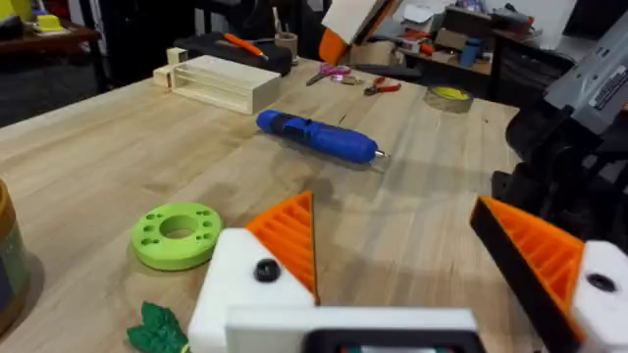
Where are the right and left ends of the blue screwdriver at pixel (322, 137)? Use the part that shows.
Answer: (386, 158) and (258, 115)
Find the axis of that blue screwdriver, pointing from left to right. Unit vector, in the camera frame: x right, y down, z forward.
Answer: x=0.88, y=0.33, z=-0.34
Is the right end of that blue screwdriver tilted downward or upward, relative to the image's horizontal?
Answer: downward
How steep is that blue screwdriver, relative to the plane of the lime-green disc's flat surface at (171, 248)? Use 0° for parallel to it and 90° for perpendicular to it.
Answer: 1 deg
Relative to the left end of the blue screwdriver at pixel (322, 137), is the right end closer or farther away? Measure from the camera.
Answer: closer
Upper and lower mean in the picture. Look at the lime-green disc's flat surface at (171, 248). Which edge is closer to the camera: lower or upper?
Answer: the lower edge
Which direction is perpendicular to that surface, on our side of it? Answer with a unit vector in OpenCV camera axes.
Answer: x=0.11, y=-0.83, z=-0.55
